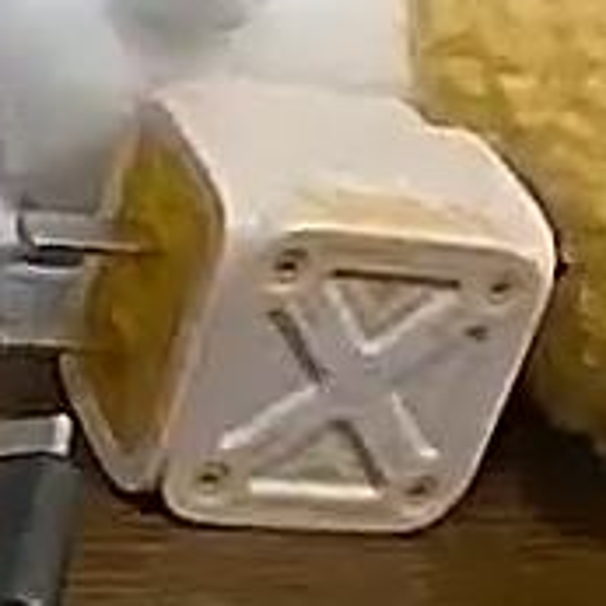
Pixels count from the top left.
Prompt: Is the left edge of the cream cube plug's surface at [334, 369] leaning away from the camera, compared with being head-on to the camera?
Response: No.

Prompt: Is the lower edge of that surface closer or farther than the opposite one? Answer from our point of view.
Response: Farther.

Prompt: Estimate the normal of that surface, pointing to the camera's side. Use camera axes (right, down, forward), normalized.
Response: x=0.38, y=0.52, z=-0.76

